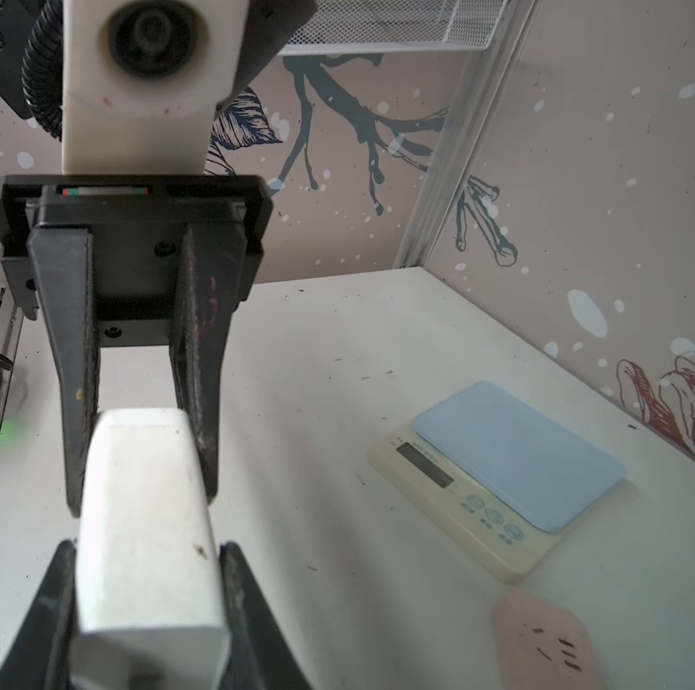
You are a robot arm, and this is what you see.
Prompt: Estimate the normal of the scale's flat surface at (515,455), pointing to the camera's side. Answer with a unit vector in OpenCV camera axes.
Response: (0.24, -0.78, -0.58)

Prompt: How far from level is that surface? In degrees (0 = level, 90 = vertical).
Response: 2°

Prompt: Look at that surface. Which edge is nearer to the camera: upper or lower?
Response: Lower

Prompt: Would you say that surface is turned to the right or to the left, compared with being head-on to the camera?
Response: Right

